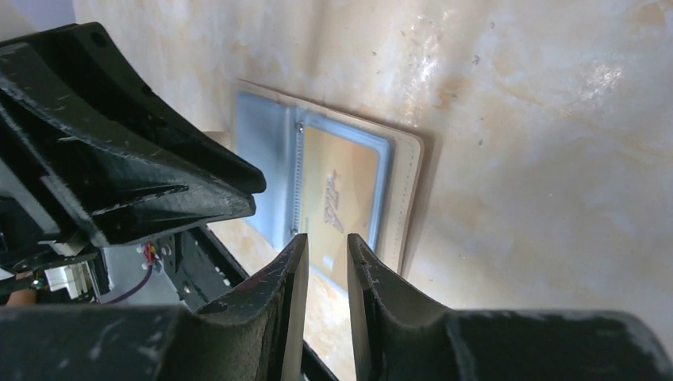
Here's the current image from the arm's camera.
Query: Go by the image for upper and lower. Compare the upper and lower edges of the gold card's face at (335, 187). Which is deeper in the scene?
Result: Lower.
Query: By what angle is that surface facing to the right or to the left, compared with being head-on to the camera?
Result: Left by 46°.
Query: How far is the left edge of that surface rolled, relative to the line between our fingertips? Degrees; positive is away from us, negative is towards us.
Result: 45
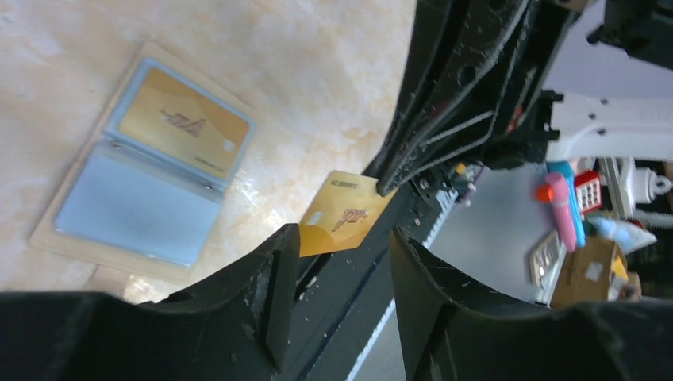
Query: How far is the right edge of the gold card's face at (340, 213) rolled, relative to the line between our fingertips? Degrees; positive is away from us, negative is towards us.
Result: 44
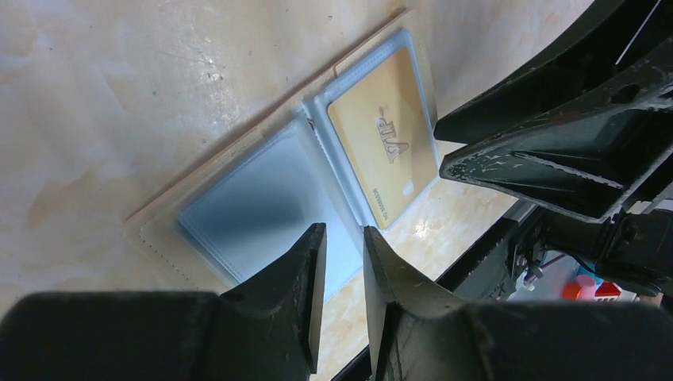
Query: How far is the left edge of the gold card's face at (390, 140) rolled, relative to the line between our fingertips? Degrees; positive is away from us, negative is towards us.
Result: -42
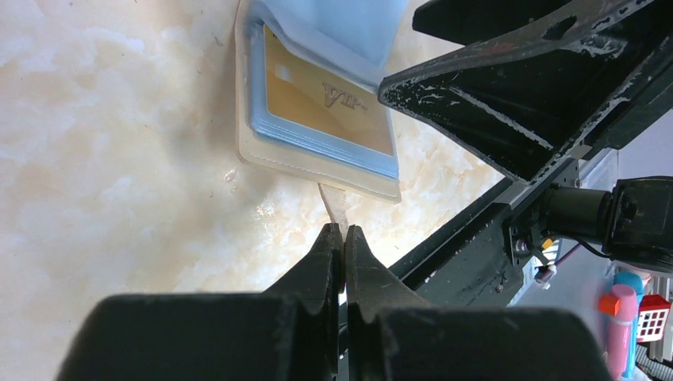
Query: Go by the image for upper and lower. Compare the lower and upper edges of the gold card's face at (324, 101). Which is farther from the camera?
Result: Upper.
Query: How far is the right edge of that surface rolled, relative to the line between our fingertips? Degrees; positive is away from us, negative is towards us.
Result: 40
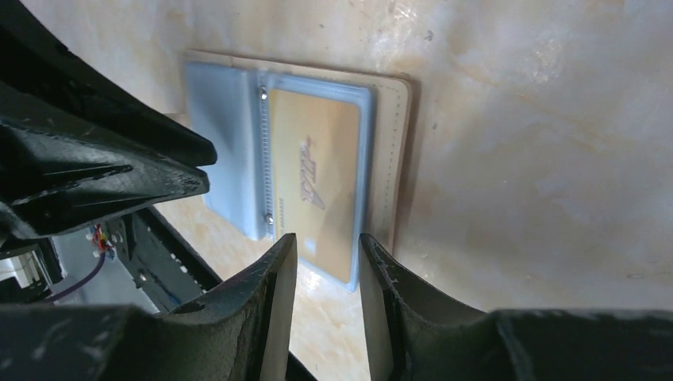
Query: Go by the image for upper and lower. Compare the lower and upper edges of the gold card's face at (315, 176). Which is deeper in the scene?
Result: Lower.
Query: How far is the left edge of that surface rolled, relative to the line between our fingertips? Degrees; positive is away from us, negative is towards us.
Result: 39
